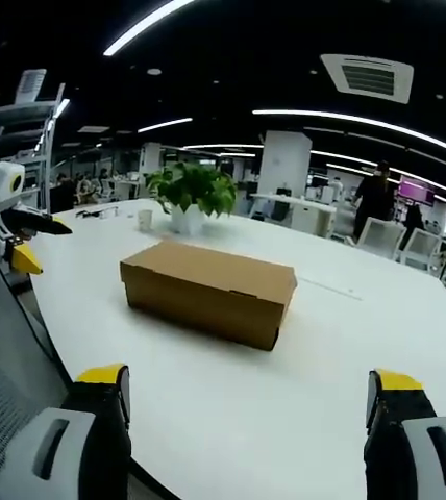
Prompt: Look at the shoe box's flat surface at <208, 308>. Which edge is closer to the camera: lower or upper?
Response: Upper

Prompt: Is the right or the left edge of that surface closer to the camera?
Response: Right

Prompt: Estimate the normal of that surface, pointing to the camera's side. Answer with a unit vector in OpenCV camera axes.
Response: (-0.37, 0.31, -0.88)

